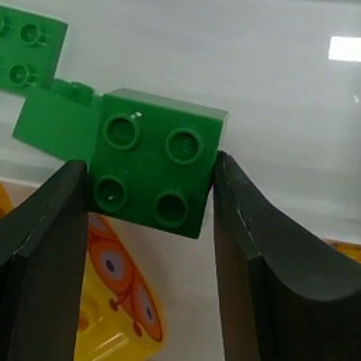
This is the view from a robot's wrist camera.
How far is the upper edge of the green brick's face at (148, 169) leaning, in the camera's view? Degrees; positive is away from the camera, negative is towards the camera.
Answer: -6
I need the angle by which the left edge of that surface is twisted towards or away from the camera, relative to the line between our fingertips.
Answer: 9 degrees away from the camera
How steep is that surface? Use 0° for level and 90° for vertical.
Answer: 4 degrees
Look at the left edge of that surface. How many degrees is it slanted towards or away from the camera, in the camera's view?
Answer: 12 degrees away from the camera
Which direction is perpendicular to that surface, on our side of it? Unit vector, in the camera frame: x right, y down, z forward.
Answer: x=-0.15, y=0.13, z=-0.98
